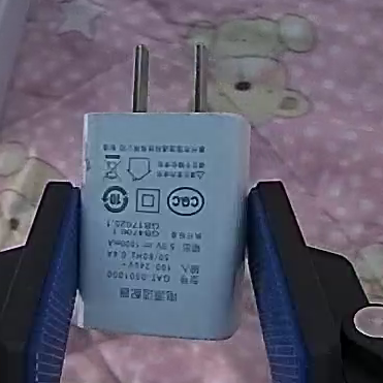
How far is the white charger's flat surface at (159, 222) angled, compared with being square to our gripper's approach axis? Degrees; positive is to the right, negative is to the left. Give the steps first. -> Normal (right, down, forward): [-0.15, 0.01, -0.99]
Fingers: [-0.05, -0.48, 0.88]
Result: -13
